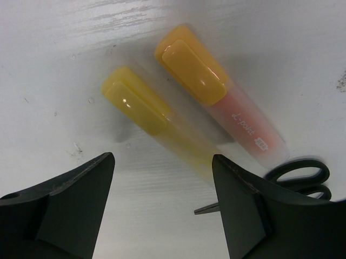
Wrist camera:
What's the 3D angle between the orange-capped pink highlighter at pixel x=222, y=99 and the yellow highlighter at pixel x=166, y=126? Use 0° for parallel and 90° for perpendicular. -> 1 degree
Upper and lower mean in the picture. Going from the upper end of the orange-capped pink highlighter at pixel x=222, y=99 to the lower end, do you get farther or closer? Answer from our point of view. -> farther
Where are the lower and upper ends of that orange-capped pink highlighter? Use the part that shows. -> x=280, y=164 and x=165, y=36
